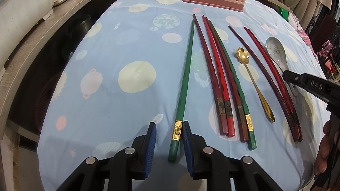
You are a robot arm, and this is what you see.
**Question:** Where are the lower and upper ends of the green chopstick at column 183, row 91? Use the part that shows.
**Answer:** column 171, row 162 and column 193, row 19

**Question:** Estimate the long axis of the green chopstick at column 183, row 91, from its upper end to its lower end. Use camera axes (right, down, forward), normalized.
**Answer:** (-0.18, 0.85, -0.49)

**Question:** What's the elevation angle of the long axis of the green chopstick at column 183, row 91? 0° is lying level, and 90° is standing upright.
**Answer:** 1°

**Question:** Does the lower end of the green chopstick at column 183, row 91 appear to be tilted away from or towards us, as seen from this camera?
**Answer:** towards us

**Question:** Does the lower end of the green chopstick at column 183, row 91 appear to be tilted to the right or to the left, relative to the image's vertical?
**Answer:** to the left

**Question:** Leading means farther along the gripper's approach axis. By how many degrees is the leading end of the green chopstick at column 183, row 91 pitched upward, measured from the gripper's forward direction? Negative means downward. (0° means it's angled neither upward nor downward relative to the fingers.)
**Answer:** 43

